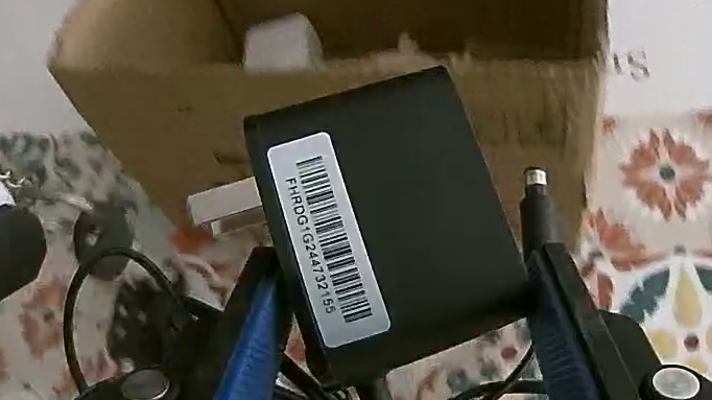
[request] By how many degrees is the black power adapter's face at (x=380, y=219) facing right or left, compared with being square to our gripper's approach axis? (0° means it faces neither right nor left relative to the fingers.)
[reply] 4° right
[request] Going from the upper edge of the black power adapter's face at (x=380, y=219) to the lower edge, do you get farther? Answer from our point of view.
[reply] no
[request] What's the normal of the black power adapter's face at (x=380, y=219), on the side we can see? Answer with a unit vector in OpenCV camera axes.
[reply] x=-0.02, y=-0.20, z=-0.98
